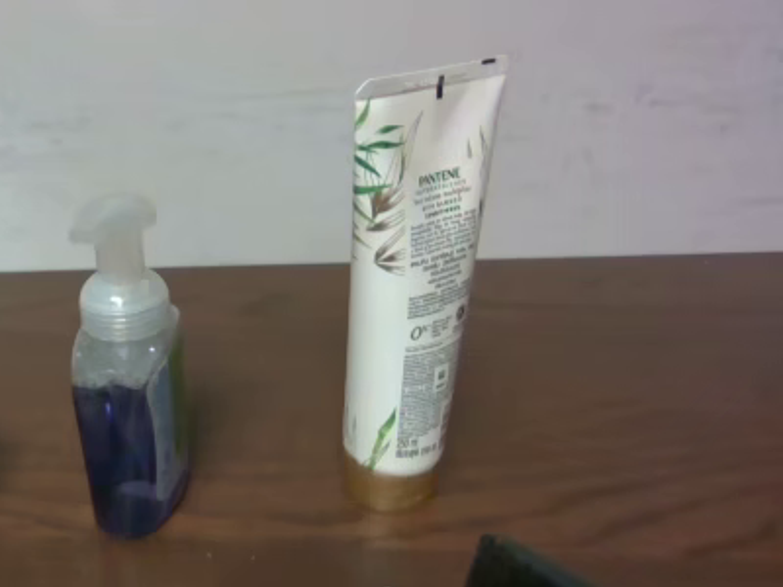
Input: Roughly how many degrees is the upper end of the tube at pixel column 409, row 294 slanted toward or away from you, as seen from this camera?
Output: Toward by 25 degrees.
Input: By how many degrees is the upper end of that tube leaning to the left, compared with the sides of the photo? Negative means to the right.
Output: -7
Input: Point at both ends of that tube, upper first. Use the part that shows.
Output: column 437, row 60 and column 381, row 511
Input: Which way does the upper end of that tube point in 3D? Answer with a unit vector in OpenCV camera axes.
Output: [0.08, -0.92, -0.38]
